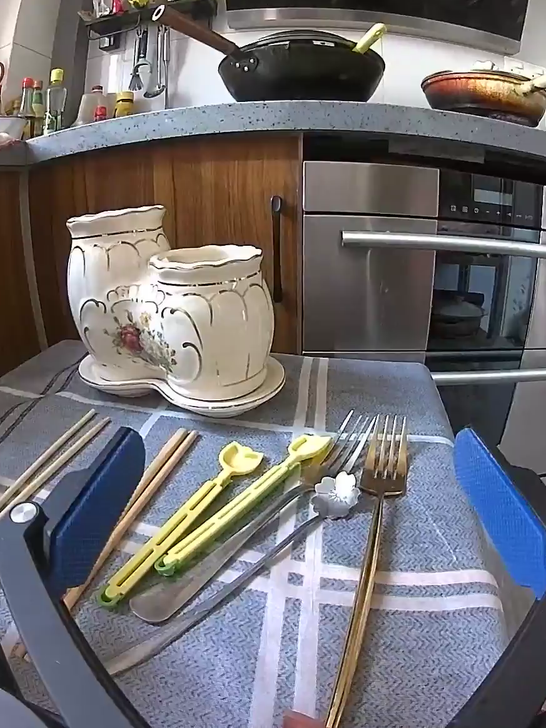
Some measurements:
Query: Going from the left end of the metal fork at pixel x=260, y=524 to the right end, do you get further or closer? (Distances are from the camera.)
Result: Further.
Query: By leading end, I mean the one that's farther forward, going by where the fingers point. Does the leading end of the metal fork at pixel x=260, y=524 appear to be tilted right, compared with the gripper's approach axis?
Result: Yes.
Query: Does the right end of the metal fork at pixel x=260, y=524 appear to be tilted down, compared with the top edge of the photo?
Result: No.
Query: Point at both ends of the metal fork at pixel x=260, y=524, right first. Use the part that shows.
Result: x=375, y=418 and x=137, y=617
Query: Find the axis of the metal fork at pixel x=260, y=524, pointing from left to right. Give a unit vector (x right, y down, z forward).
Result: (0.65, -0.34, 0.68)
